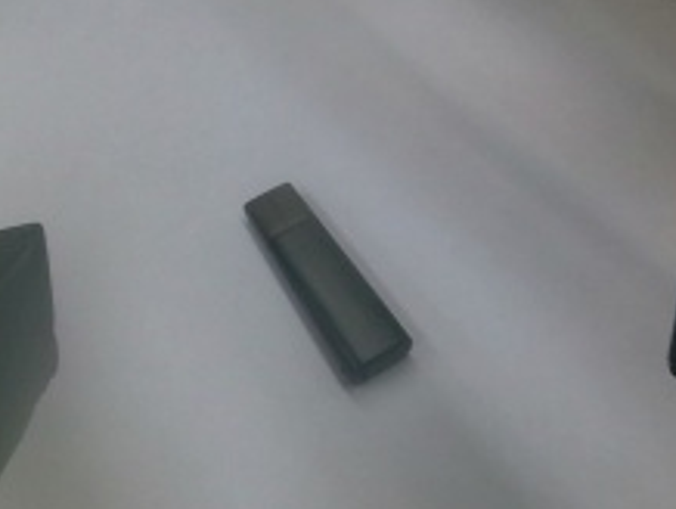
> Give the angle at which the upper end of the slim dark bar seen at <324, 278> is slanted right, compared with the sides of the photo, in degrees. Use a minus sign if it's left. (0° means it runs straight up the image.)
-34
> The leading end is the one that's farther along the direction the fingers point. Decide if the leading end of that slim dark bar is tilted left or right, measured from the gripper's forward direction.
Left.
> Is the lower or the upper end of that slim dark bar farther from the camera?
Upper.
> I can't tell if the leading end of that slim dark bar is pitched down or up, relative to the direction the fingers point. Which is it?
Up.
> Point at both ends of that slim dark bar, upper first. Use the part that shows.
<265, 191> and <386, 368>
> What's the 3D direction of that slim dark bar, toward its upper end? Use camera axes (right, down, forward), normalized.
(-0.51, -0.71, 0.48)
